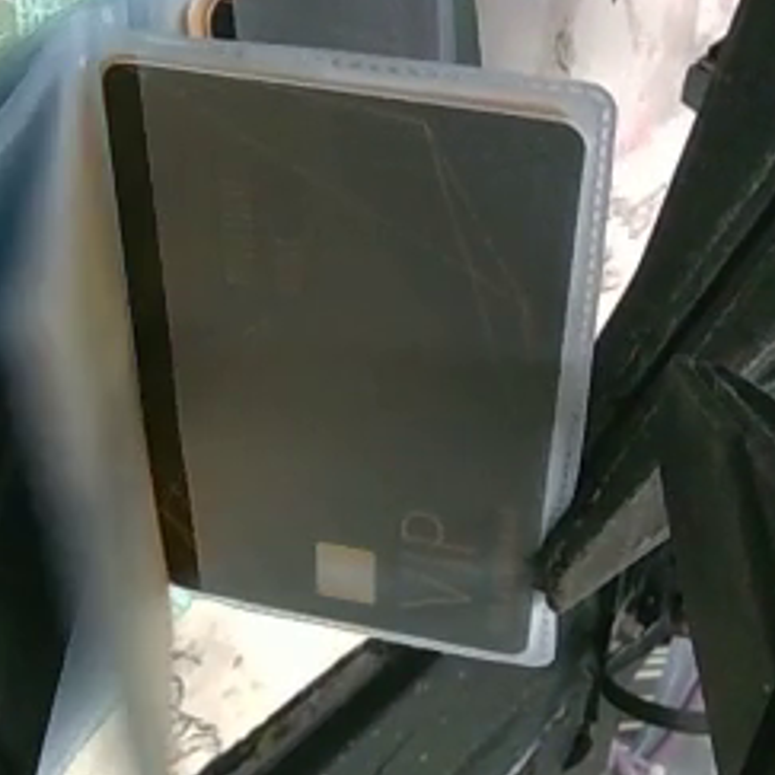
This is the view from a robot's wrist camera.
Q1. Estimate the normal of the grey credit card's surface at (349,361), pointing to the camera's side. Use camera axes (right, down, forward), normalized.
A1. [-0.17, 0.60, -0.78]

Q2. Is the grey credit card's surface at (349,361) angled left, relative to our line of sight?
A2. Yes.

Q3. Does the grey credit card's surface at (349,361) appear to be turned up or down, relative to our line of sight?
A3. Down.

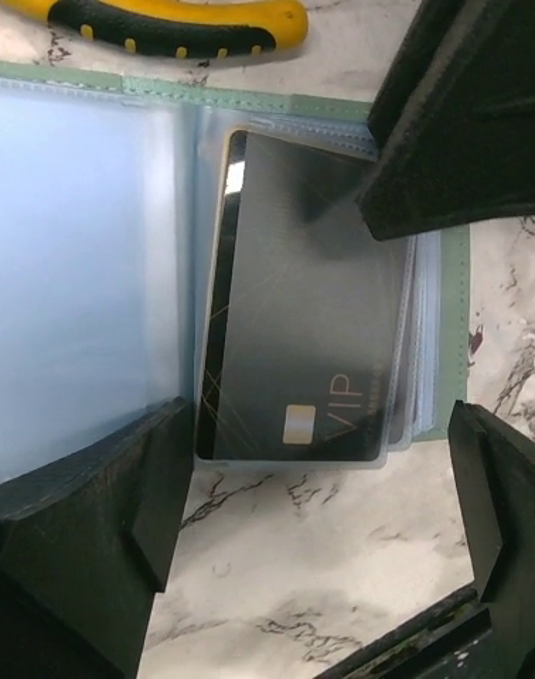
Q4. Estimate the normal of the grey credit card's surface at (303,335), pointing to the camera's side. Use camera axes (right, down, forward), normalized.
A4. [0.25, 0.18, -0.95]

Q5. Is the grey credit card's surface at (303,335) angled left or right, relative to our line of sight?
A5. Right.

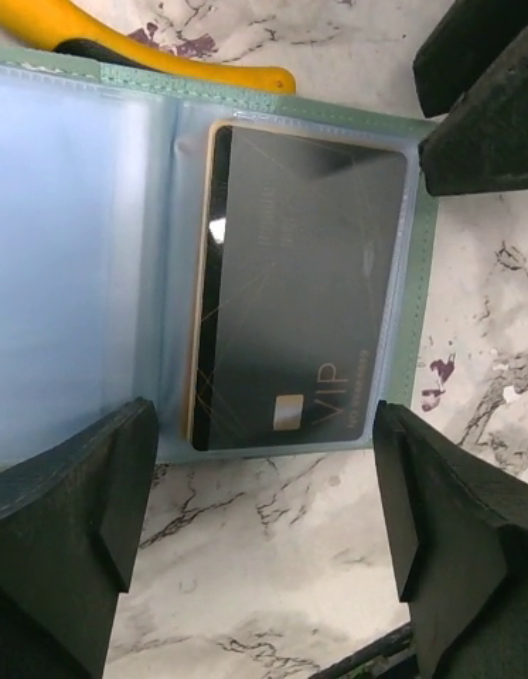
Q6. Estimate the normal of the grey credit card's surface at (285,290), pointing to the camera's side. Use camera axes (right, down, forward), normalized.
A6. [0.32, 0.29, -0.90]

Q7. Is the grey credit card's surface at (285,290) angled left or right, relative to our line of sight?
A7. Right.

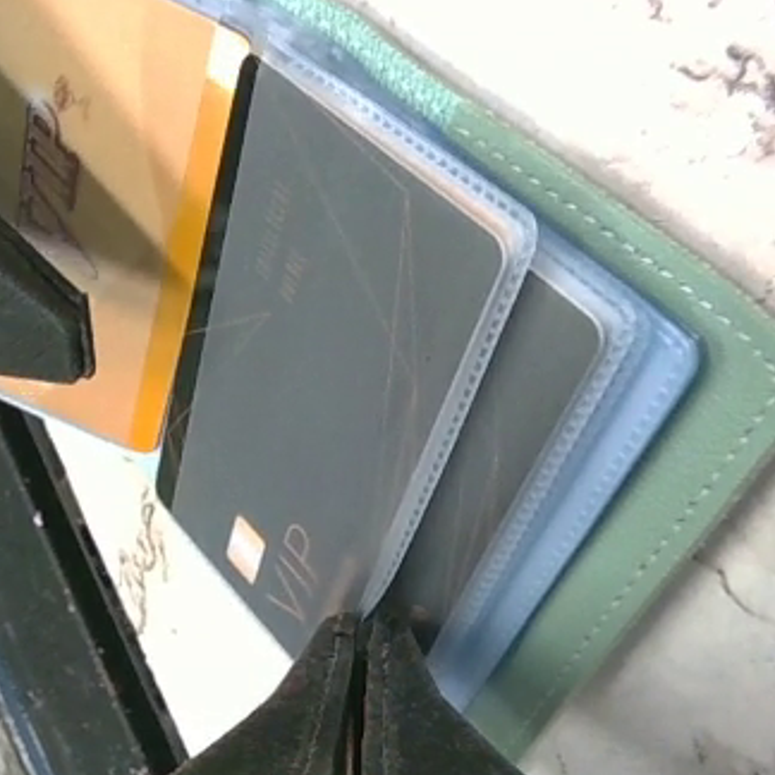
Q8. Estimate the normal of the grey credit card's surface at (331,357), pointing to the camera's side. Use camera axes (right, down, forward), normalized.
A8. [-0.71, 0.17, -0.68]

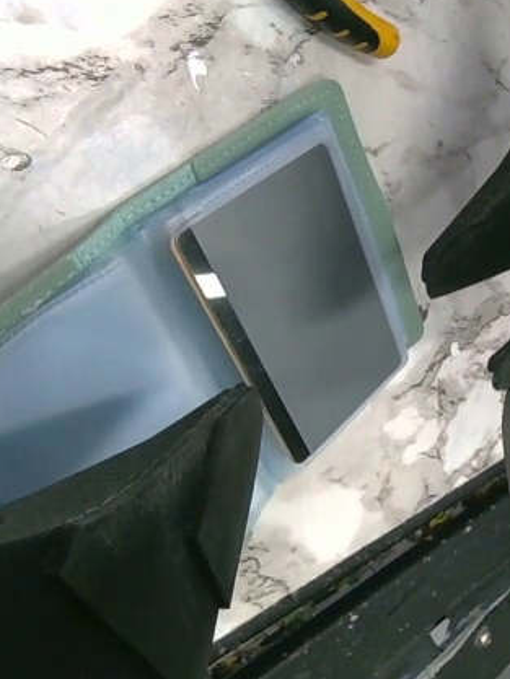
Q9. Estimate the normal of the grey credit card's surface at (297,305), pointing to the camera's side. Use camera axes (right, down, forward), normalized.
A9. [0.63, 0.16, -0.76]

